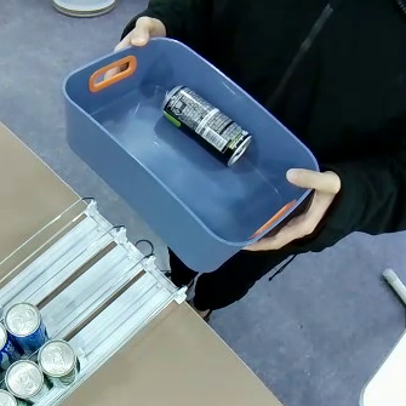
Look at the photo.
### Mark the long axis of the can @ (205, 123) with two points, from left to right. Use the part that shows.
(165, 96) and (244, 152)

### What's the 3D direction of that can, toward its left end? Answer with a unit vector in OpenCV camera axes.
x=-0.78, y=-0.62, z=0.09

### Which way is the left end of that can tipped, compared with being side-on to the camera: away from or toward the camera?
Away

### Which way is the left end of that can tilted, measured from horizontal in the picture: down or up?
Up

